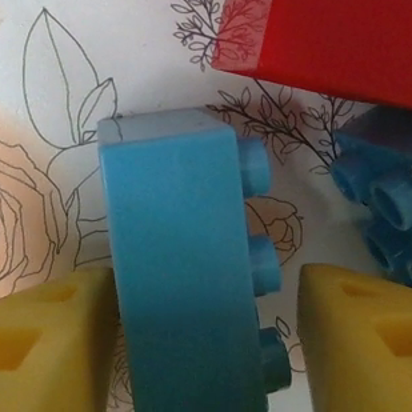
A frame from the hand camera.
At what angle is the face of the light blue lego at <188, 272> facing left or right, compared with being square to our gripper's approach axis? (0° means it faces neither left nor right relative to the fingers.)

right by 9 degrees

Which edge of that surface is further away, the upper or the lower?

the lower edge

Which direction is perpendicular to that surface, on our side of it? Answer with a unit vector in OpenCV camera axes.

[0.16, 0.28, -0.95]

